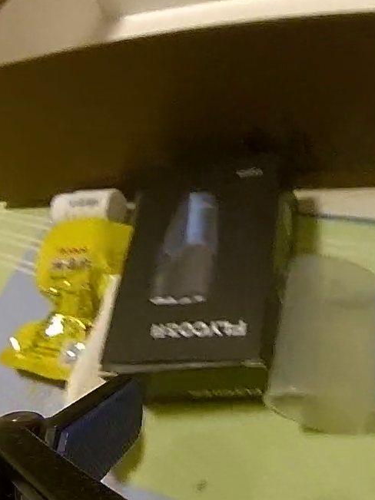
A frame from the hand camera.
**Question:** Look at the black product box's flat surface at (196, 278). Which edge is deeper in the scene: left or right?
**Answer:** The left edge.

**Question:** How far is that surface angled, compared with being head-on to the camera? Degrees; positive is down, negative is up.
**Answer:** -37

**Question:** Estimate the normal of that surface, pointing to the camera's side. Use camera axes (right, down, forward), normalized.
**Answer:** (-0.34, -0.60, -0.72)

